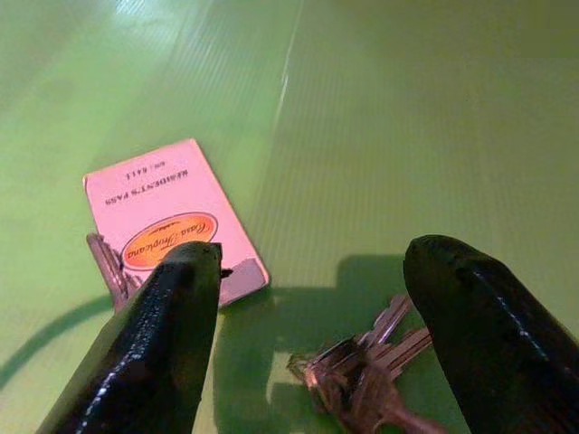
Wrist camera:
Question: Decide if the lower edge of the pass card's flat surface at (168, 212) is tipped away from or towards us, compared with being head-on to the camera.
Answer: towards

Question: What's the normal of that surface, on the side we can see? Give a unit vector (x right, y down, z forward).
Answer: x=0.02, y=-0.54, z=-0.84

